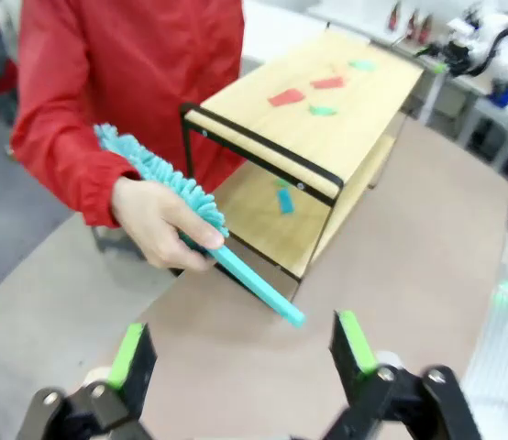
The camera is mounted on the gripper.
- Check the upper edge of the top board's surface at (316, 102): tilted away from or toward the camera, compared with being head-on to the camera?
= Away.
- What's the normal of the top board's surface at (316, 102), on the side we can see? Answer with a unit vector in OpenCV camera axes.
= [0.06, -0.57, -0.82]
